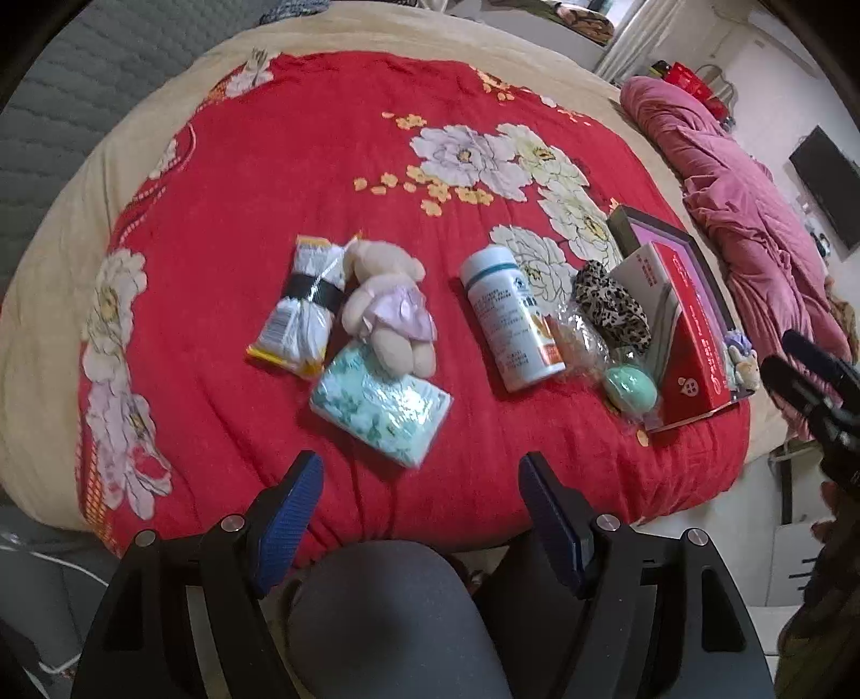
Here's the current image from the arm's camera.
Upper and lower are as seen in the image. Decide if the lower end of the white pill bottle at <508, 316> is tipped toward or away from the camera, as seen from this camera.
Toward
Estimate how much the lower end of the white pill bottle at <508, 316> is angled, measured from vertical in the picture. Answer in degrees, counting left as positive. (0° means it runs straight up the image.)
-23
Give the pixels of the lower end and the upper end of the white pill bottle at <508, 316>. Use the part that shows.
<535, 384> and <479, 250>
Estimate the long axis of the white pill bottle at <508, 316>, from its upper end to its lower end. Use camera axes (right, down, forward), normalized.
(0.31, 0.92, -0.24)
